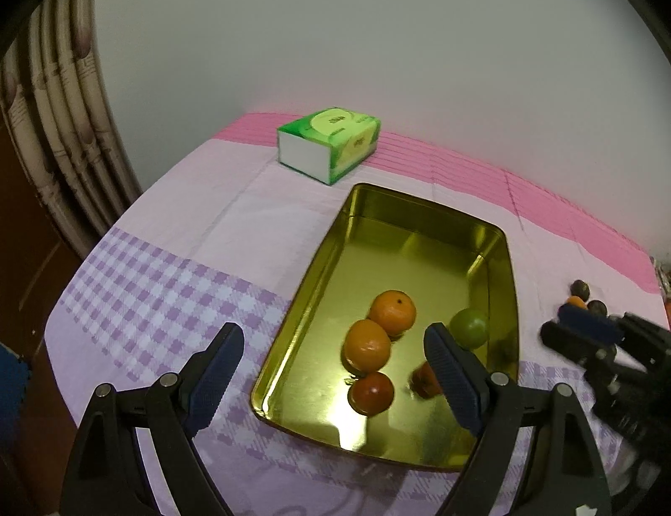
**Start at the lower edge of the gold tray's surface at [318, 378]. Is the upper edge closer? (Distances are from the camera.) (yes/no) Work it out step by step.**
Normal (right, down, forward): (0.07, -0.61, -0.79)
Result: no

